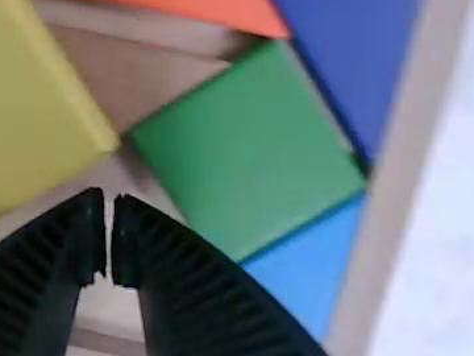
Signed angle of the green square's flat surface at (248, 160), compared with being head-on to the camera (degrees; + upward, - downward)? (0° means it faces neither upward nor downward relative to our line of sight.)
-17
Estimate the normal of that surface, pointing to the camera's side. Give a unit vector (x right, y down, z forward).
[0.13, 0.32, -0.94]
